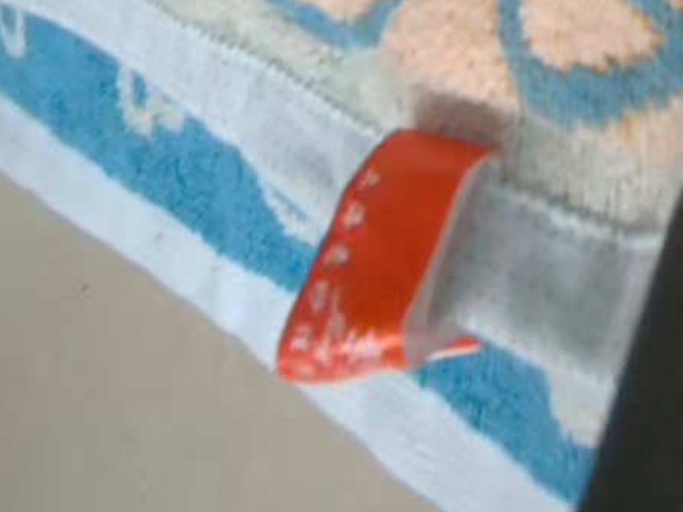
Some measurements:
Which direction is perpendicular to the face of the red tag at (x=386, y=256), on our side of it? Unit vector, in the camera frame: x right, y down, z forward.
x=-0.40, y=-0.12, z=-0.91
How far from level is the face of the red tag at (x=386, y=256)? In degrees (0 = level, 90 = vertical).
47°
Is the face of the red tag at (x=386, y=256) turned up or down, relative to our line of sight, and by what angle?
7° up
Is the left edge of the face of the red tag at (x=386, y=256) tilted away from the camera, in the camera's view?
Yes
